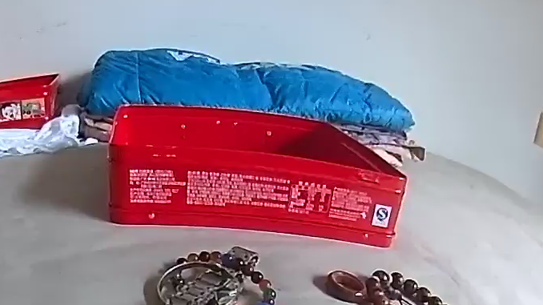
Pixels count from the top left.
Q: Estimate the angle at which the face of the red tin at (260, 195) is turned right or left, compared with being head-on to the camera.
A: 12 degrees right
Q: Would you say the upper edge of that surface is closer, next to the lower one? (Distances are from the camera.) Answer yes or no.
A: Yes
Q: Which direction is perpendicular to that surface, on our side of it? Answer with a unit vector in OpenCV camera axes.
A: [0.22, 0.21, -0.95]
